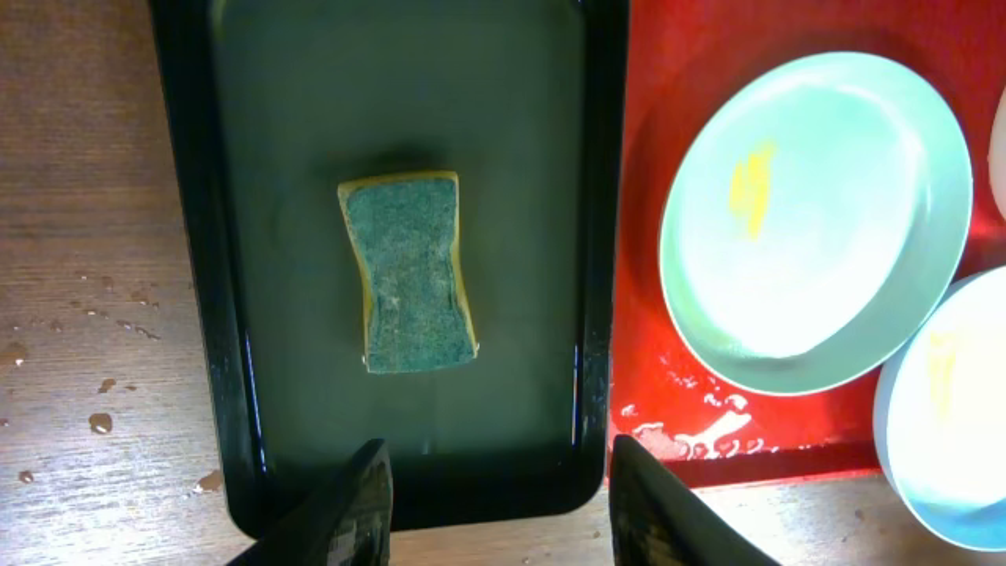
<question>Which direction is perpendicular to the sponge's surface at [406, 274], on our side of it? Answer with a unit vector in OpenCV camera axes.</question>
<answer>x=0.17, y=0.22, z=-0.96</answer>
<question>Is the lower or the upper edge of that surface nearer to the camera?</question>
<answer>Upper</answer>
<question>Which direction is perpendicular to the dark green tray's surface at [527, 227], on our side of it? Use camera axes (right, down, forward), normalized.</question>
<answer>x=0.16, y=0.23, z=-0.96</answer>
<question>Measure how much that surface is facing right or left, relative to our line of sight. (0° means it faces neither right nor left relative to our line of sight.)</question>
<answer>12° right</answer>
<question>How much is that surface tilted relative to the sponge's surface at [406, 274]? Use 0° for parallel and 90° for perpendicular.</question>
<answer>1°</answer>
